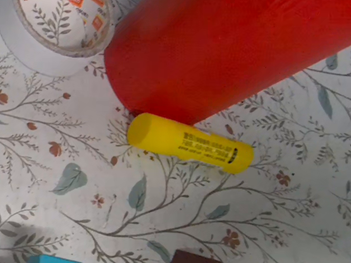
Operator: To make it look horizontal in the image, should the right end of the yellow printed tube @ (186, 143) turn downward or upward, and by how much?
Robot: turn it up by 17°
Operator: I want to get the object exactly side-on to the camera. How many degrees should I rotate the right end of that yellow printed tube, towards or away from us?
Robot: turn it towards us by 42°
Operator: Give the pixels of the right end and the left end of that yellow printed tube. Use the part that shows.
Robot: (252, 162) and (129, 126)
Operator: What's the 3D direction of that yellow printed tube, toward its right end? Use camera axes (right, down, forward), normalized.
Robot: x=0.72, y=0.29, z=0.64
